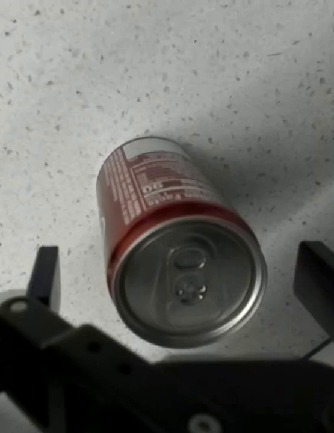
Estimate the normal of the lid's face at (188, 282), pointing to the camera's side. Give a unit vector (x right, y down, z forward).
x=0.17, y=0.32, z=-0.93

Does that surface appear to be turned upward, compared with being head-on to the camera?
No

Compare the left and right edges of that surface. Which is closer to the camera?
Left

